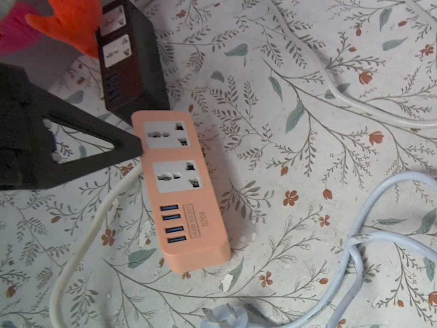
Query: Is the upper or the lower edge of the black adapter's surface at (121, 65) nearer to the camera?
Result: Lower.
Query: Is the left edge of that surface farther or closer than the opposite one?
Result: Farther.
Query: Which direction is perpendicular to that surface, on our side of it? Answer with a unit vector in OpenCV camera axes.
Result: (-0.60, -0.46, -0.65)
